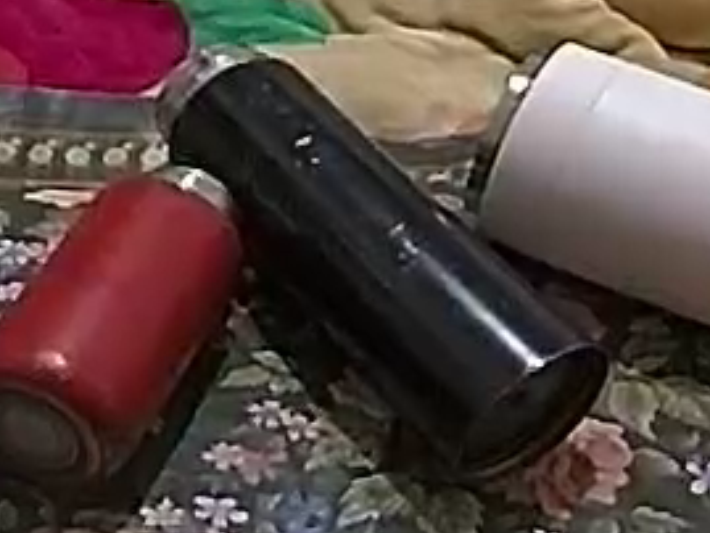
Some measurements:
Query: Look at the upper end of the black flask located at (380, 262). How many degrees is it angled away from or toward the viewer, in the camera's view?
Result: 33° away from the viewer
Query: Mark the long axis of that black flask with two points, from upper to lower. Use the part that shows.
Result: (213, 72) and (551, 447)
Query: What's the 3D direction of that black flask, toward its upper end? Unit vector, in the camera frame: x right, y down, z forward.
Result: [-0.54, -0.65, 0.53]
